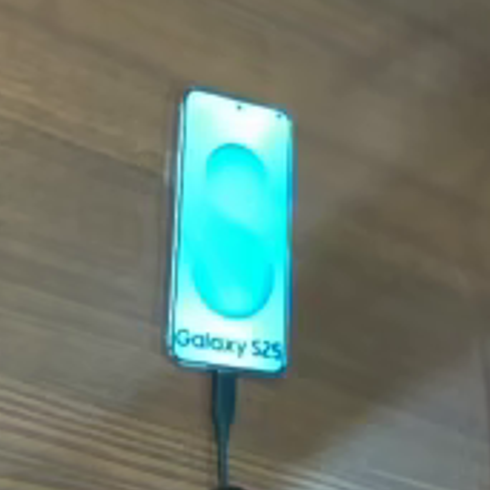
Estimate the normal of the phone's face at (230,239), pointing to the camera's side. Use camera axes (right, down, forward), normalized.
(0.53, -0.18, -0.83)
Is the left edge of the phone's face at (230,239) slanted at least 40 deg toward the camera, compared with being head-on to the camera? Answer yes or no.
no
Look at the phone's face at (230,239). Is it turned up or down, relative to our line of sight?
up
